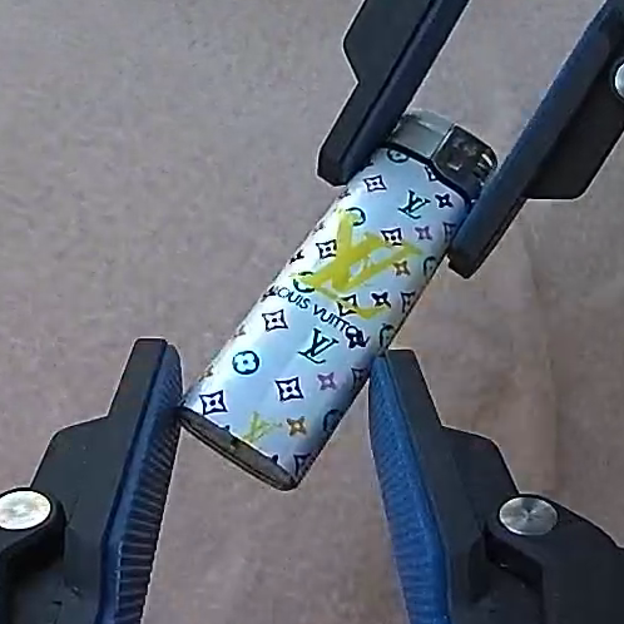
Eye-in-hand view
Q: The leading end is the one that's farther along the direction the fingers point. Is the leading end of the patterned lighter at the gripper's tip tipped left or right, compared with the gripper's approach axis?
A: right
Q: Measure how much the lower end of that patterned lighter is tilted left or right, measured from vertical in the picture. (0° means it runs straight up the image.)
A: 33 degrees left
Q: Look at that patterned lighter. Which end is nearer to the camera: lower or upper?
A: lower
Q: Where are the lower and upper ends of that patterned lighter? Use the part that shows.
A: (231,461) and (453,122)
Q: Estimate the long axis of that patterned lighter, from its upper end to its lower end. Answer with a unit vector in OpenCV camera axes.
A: [-0.51, 0.76, -0.40]
